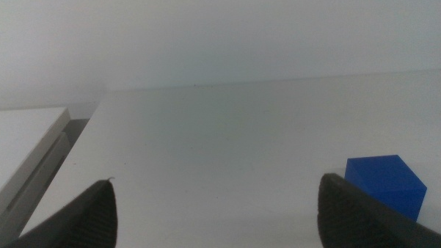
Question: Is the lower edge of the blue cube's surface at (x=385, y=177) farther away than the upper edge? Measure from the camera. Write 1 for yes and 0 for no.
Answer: 0

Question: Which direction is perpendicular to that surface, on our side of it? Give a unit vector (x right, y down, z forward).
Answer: x=-0.07, y=-0.85, z=-0.53

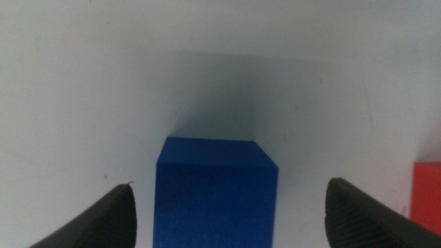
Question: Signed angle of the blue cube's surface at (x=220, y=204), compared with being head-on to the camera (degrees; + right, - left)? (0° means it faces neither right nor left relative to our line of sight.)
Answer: 3

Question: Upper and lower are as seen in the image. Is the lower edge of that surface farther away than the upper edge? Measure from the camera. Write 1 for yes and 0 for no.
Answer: 1

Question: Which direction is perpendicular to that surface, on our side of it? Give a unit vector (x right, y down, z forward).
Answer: x=0.05, y=0.11, z=-0.99

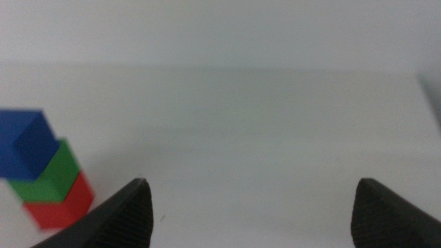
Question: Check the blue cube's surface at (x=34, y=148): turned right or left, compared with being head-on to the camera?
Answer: Right.

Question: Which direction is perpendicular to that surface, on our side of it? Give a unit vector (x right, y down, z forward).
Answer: x=0.98, y=0.03, z=-0.20

